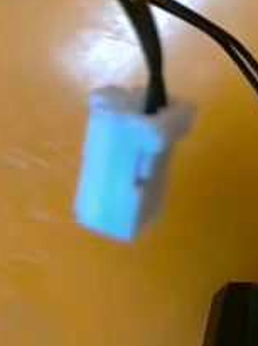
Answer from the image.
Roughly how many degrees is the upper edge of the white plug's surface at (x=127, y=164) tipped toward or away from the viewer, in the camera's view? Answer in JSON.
{"direction": "toward", "degrees": 28}
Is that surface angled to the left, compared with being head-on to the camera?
yep
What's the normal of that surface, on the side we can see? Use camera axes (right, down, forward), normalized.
x=-0.30, y=0.46, z=-0.83
